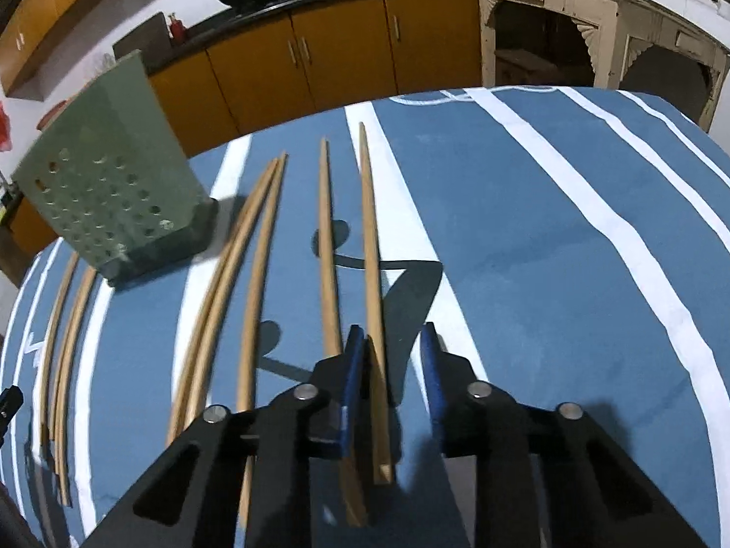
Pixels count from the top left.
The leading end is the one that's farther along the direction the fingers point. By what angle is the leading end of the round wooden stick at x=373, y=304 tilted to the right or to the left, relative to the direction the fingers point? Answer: 6° left.
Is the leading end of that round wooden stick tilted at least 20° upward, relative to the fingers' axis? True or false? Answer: True.
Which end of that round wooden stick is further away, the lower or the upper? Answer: Upper.
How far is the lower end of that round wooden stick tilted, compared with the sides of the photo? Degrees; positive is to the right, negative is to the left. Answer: 3
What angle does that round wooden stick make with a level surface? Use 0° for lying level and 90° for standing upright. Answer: 0°.
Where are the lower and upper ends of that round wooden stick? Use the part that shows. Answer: x=386, y=483 and x=365, y=122
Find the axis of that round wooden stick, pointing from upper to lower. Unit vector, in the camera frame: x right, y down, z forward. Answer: [0.03, 0.81, -0.59]
